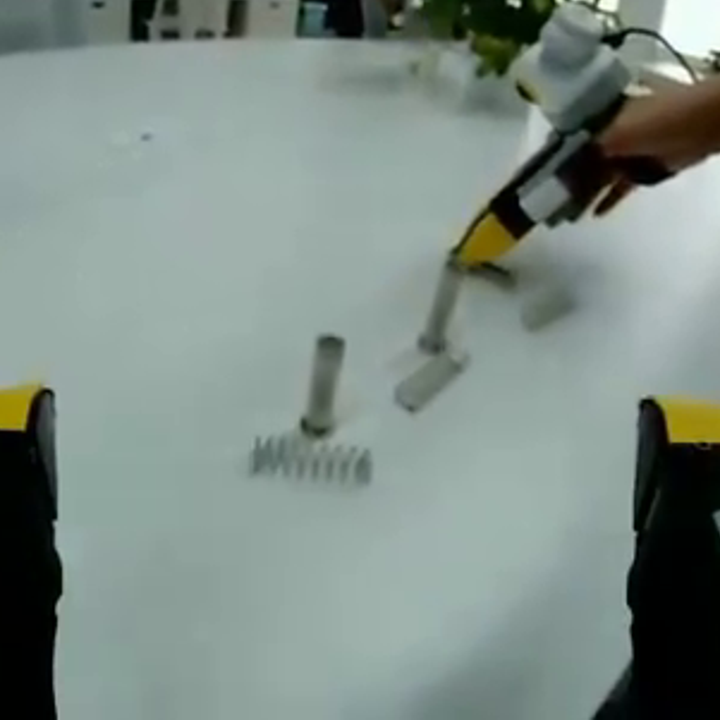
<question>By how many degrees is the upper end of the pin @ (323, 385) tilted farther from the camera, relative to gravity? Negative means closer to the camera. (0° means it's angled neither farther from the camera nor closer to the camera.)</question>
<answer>0</answer>
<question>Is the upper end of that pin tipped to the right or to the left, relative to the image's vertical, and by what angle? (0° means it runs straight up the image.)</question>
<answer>9° to the right</answer>
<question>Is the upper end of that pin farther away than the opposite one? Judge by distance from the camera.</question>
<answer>No</answer>
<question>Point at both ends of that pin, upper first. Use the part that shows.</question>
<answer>(331, 333) and (315, 437)</answer>
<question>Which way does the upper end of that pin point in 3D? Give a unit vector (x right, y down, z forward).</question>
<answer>x=0.15, y=-0.72, z=-0.68</answer>
